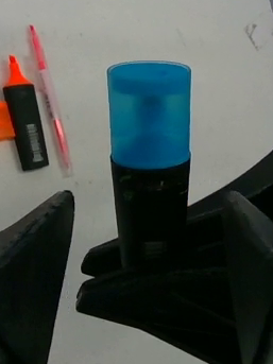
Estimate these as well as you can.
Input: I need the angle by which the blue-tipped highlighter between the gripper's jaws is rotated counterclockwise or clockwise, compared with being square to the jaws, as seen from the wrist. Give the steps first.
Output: Ends: upper (x=147, y=62); lower (x=153, y=265)
Axis, lower to upper (right, down, forward): [-0.04, -0.81, -0.59]
Fingers: [0.05, -0.82, 0.57]
Result: 0 deg.
